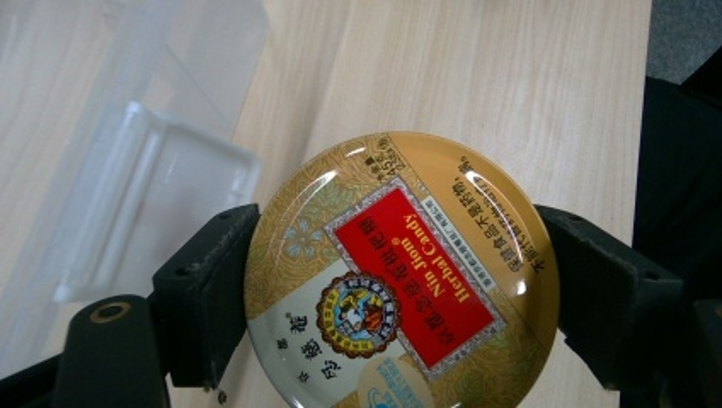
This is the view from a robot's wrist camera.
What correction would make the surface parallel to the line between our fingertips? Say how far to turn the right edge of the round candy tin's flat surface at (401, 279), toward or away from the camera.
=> Turn it away from the camera by 2 degrees
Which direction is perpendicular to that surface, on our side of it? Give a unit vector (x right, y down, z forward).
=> x=-0.03, y=-0.09, z=-1.00
